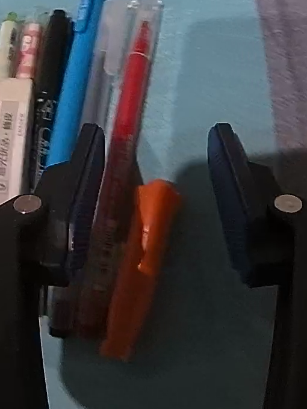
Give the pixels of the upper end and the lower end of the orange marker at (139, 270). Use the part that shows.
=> (162, 179) and (115, 358)
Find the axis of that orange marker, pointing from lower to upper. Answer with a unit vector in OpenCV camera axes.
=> (0.23, -0.97, 0.04)
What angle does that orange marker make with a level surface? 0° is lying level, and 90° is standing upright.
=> 1°
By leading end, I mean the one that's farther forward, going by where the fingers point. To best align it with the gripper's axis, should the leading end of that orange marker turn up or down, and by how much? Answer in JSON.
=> {"turn": "down", "degrees": 47}
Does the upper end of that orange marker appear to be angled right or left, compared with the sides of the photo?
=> right
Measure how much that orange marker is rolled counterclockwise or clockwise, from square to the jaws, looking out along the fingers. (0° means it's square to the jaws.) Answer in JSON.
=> {"direction": "clockwise", "degrees": 18}
